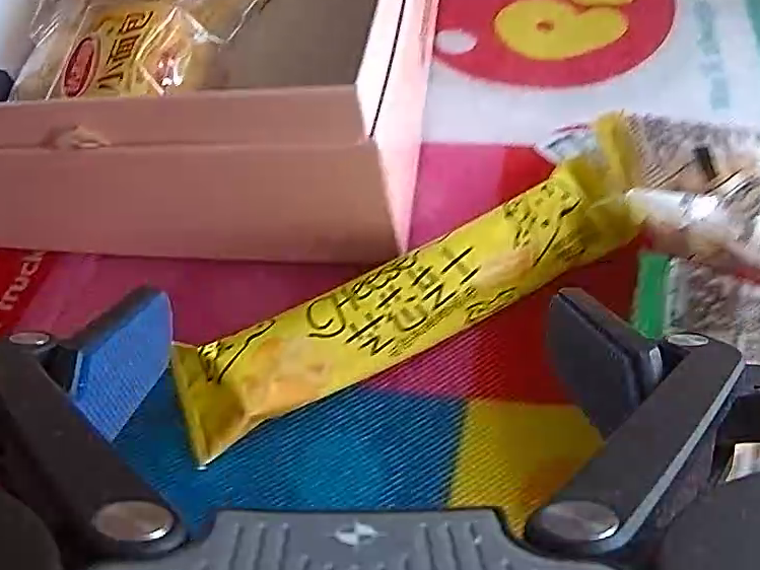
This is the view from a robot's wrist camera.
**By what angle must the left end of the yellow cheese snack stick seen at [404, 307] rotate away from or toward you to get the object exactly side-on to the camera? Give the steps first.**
Ends: left [174, 417]; right [629, 184]
Axis, right to left (right, down, forward): x=-0.88, y=0.44, z=-0.18
Result: turn it 12° away from me

